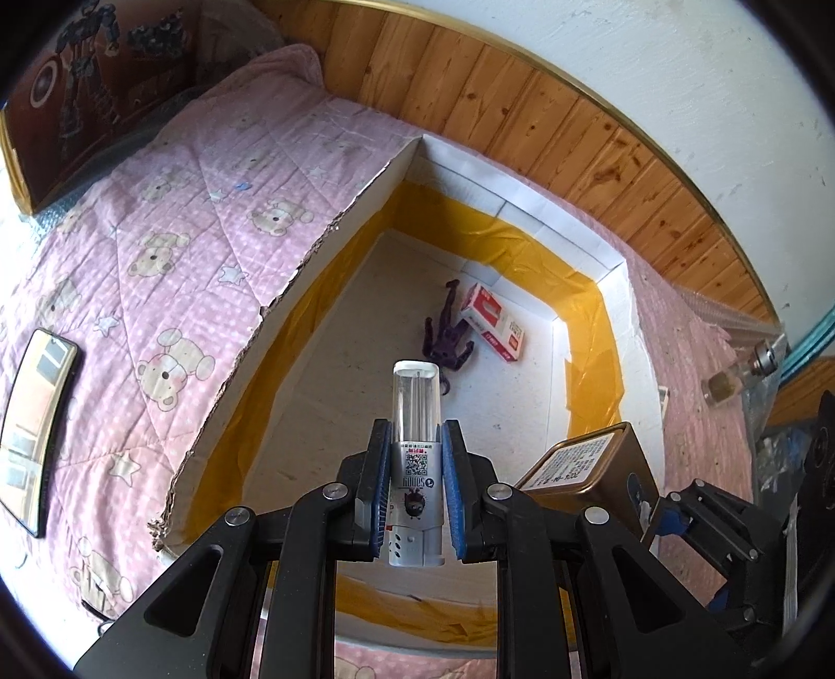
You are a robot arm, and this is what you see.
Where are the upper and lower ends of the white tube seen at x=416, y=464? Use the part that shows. x=419, y=361 and x=413, y=566
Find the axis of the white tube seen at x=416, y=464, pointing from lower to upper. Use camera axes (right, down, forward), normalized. (0.02, -0.83, 0.56)
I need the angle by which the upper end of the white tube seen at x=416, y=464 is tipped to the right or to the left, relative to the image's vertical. Right by 2°.
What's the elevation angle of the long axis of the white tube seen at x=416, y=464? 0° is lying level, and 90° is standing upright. 3°.
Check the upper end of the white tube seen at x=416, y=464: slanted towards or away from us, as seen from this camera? Away.
